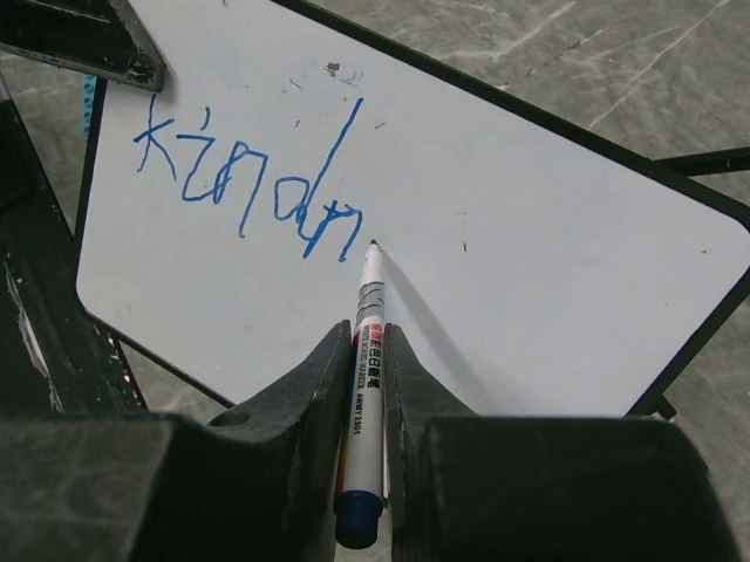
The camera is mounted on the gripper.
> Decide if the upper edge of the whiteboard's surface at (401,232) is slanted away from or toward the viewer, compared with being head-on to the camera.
Toward.
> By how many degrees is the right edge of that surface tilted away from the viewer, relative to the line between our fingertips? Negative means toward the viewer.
-18
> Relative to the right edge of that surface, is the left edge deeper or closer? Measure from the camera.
Deeper.
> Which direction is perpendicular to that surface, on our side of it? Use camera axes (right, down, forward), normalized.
x=-0.35, y=0.27, z=-0.90
